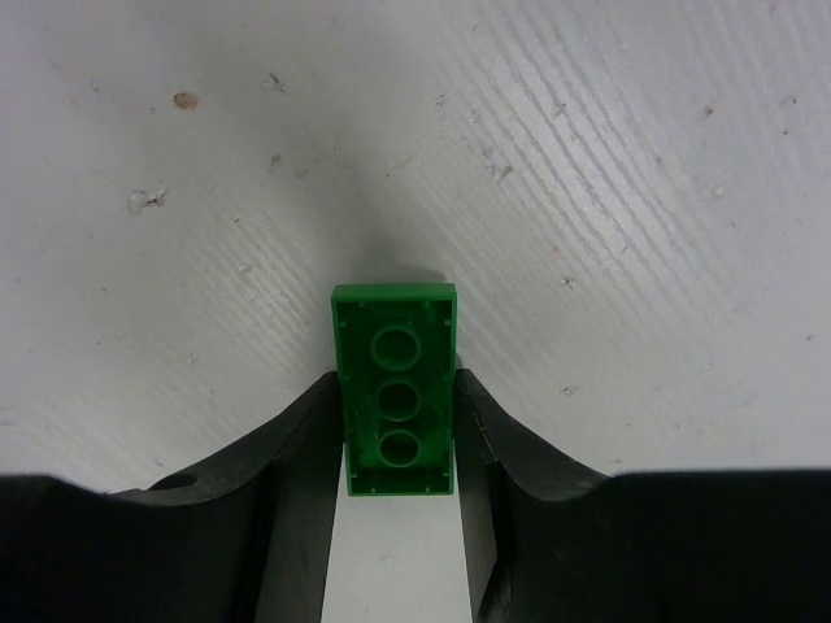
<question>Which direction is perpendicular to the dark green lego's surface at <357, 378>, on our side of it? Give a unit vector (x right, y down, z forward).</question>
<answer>[0.02, 0.37, -0.93]</answer>
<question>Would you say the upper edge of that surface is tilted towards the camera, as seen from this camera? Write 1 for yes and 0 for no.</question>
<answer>1</answer>
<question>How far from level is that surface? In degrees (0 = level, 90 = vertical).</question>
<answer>1 degree</answer>
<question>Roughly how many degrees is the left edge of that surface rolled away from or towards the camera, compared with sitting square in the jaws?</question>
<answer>towards the camera by 1 degree</answer>
